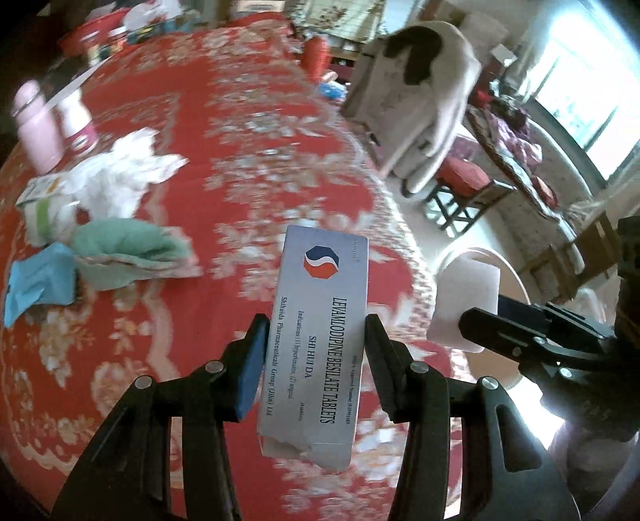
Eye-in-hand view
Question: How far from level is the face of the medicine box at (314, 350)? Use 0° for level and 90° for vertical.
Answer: 7°

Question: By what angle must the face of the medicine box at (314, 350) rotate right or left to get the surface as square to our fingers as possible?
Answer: turn it left by 8°

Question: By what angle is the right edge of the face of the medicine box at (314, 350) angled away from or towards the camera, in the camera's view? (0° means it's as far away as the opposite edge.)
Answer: away from the camera by 7°

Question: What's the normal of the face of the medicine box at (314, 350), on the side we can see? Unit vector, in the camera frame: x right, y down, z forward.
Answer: x=0.14, y=-0.41, z=-0.90

